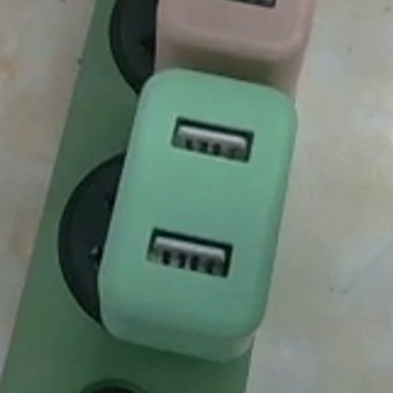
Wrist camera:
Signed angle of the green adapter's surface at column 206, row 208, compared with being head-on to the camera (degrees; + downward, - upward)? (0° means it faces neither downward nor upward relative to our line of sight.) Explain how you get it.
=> Normal (right, down, forward): (0.01, -0.19, -0.98)
Result: -10
